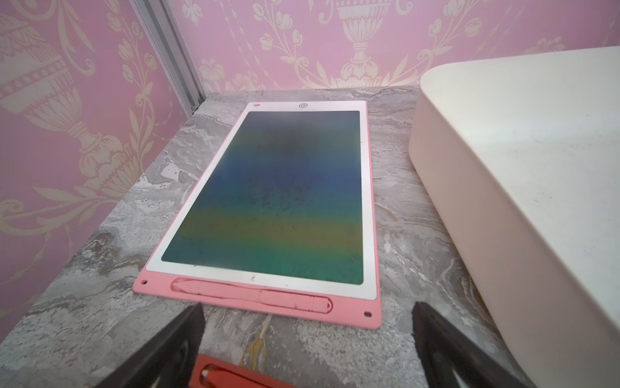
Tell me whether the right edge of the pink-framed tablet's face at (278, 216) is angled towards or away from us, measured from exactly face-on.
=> towards us
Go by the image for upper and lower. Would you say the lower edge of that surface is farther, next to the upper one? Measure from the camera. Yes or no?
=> no
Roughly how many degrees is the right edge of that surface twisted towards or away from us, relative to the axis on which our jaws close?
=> towards us by 5°
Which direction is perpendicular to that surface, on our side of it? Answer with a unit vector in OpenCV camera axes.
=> [-0.08, -0.67, -0.74]
